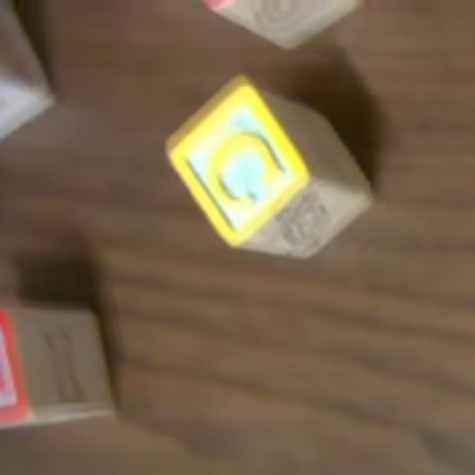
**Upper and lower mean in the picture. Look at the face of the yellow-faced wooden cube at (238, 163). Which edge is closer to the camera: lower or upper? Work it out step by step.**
Normal (right, down, forward): [-0.63, -0.07, -0.77]
Result: Lower

